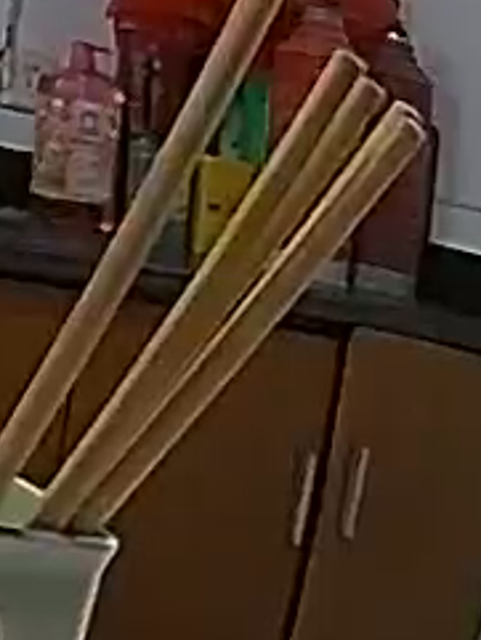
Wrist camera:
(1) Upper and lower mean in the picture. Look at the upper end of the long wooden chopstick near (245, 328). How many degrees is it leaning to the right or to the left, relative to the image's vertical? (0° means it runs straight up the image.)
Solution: 39 degrees right
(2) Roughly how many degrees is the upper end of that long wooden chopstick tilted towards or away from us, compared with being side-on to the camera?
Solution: 1 degree towards
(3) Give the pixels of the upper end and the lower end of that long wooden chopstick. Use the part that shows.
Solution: (412, 111) and (67, 540)
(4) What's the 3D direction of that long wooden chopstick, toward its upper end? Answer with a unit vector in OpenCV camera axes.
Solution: [0.66, -0.75, -0.01]
